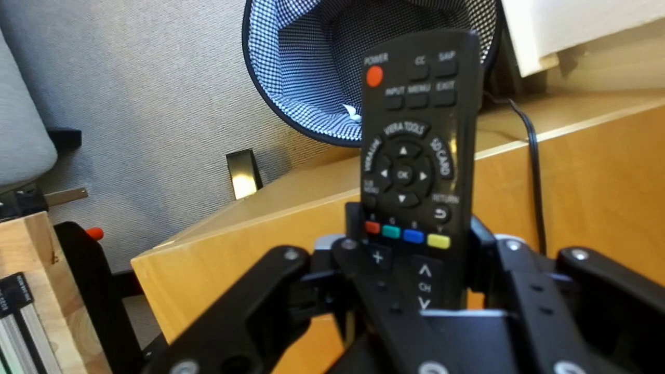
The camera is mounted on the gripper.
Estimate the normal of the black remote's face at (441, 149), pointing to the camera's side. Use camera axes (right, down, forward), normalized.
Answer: [-0.59, 0.08, -0.80]
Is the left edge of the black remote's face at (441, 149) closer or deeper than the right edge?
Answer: Deeper.
